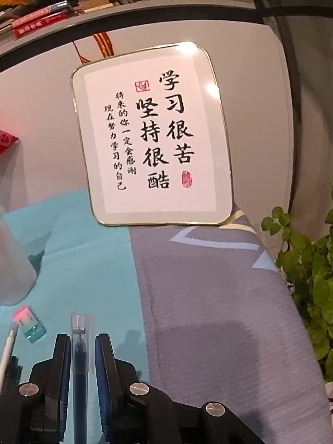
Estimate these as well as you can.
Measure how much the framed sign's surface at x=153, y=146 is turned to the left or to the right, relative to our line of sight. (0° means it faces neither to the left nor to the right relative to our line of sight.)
To the left by 12°
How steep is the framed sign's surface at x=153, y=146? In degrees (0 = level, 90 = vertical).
65°
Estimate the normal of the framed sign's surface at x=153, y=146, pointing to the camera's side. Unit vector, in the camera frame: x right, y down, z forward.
x=-0.17, y=0.20, z=-0.96
